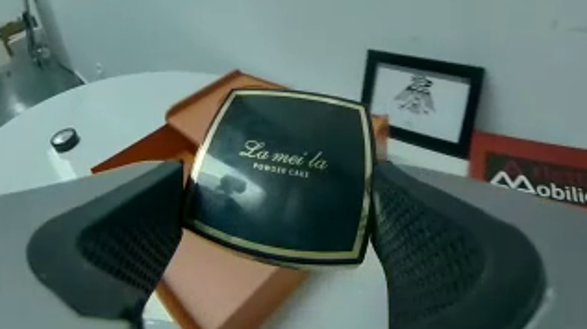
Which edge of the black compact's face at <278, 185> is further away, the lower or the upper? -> The upper edge.
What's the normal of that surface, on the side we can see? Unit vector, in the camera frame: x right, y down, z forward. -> (0.03, -0.27, -0.96)
